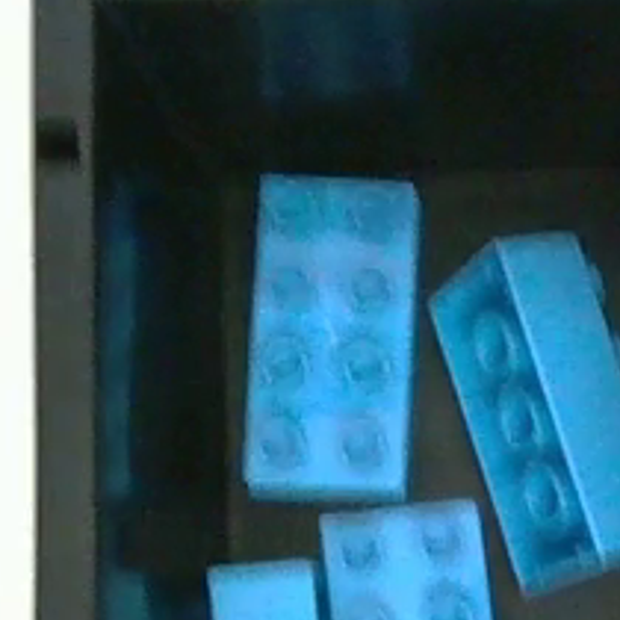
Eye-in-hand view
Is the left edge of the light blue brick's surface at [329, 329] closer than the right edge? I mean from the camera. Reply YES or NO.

NO

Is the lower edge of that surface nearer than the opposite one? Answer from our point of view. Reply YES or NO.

YES

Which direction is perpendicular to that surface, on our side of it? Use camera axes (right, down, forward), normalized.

x=-0.18, y=-0.31, z=-0.93

